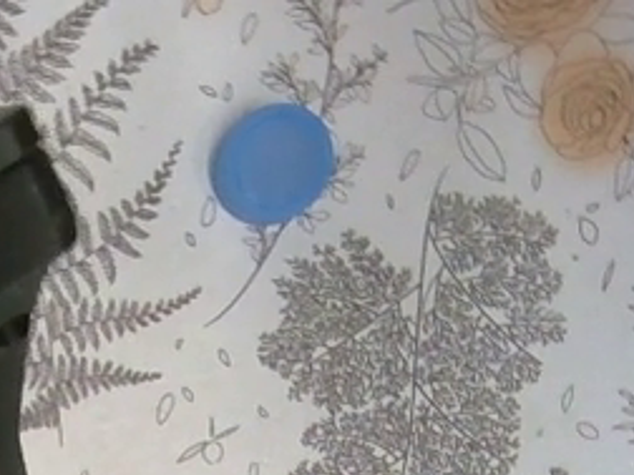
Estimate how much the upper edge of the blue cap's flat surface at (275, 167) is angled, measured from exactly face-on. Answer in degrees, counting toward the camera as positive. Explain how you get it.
Normal (right, down, forward): x=0.25, y=-0.06, z=-0.97
Result: -7
